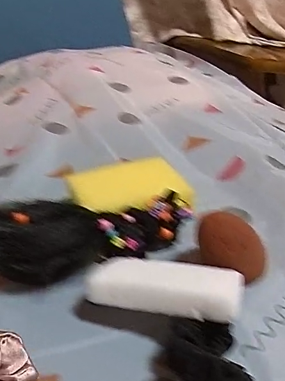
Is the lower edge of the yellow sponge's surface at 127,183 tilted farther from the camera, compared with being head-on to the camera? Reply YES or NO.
NO
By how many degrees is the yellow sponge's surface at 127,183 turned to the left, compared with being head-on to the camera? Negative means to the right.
3
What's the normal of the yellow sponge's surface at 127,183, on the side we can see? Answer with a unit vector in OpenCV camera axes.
x=0.00, y=-0.84, z=-0.55
